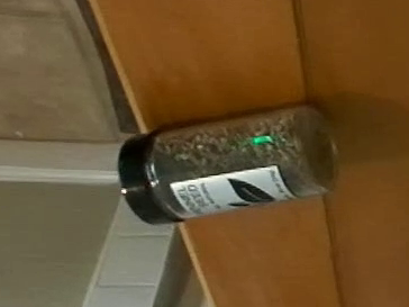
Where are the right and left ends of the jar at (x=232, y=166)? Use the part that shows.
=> (x=333, y=144) and (x=121, y=190)
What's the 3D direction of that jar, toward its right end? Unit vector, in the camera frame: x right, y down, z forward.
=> (0.88, -0.22, -0.42)
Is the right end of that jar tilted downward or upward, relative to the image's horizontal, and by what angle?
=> Upward by 12 degrees
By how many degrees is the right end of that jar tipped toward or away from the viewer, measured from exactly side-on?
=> Toward the viewer by 24 degrees
